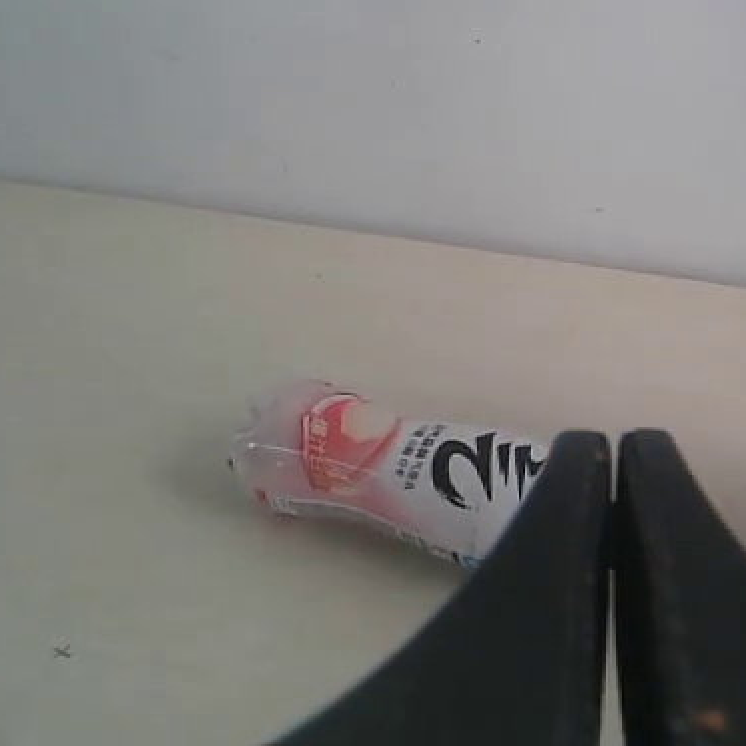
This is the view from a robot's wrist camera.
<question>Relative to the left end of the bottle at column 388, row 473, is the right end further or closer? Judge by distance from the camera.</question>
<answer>Closer.</answer>
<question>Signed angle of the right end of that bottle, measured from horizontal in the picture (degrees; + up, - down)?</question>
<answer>-15</answer>
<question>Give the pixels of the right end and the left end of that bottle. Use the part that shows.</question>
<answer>column 531, row 513 and column 237, row 433</answer>
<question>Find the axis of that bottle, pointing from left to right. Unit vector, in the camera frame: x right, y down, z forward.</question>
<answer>(0.82, 0.21, -0.52)</answer>
